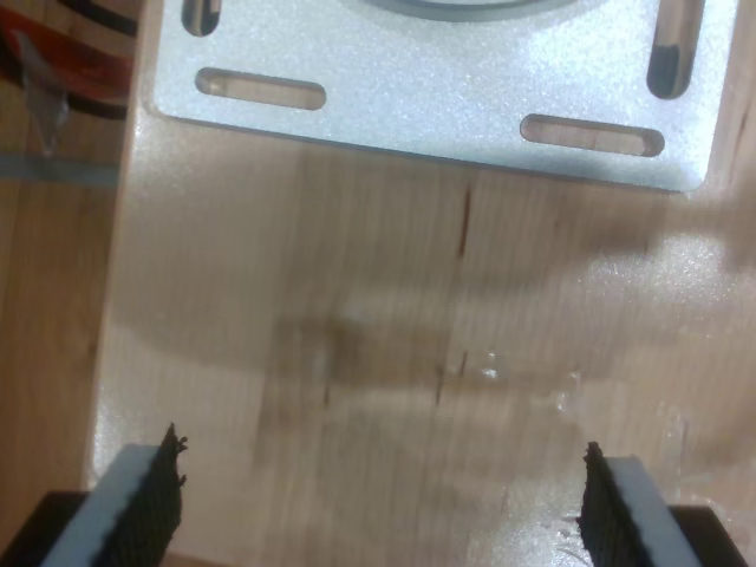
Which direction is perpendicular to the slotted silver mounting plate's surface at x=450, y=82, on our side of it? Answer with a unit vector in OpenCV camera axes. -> [-0.11, 0.12, -0.99]
